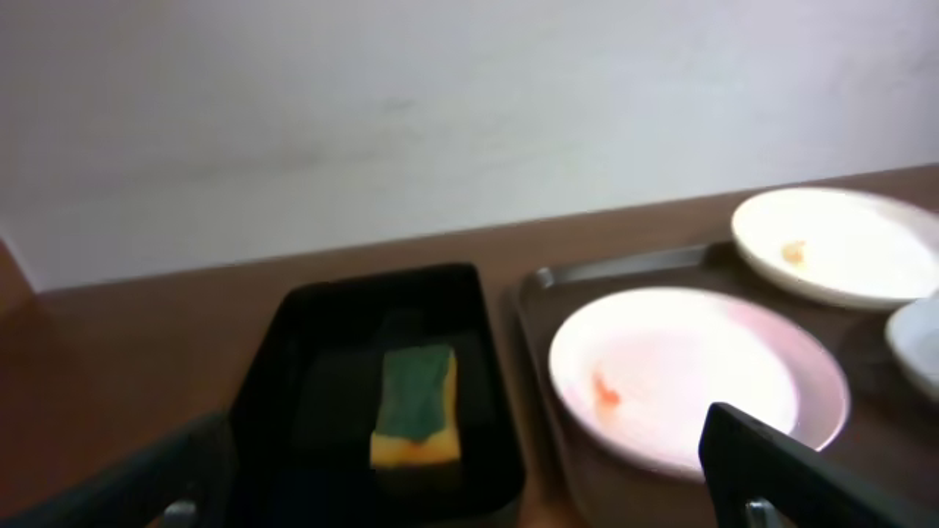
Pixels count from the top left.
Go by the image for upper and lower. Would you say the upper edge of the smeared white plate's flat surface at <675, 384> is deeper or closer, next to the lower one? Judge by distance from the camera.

Deeper

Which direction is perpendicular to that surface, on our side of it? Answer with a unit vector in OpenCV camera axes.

[-0.12, -0.86, -0.50]

